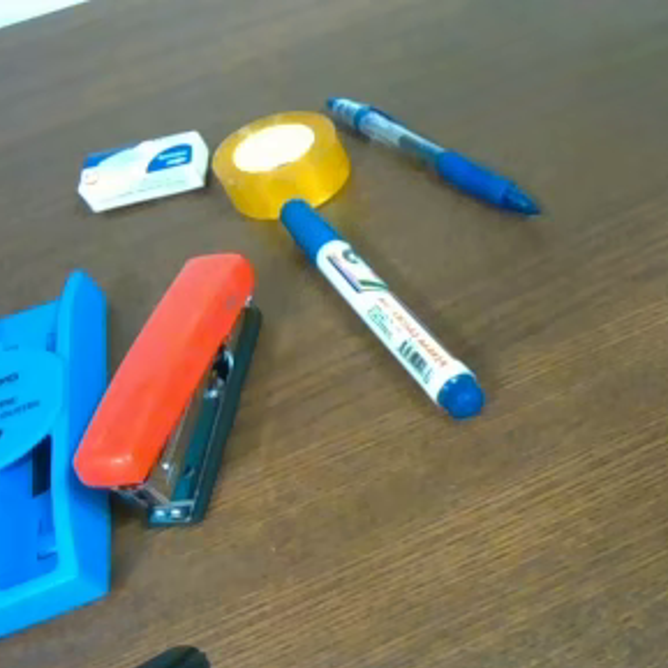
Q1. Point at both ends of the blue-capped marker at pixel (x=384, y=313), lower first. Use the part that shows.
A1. (x=474, y=415) and (x=286, y=203)

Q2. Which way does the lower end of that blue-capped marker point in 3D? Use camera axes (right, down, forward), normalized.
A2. [0.41, 0.54, -0.73]

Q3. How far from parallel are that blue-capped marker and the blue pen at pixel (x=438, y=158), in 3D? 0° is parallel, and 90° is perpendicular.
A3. 9 degrees

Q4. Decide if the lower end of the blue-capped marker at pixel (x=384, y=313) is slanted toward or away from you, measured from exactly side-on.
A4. toward

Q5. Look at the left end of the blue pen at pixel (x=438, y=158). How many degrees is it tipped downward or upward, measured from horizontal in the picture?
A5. up by 29 degrees

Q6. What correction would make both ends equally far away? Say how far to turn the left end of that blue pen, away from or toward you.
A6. turn it toward me by 47 degrees

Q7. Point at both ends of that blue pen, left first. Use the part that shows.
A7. (x=328, y=99) and (x=538, y=213)

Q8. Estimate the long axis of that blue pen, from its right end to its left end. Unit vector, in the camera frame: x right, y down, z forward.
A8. [-0.54, -0.44, 0.72]

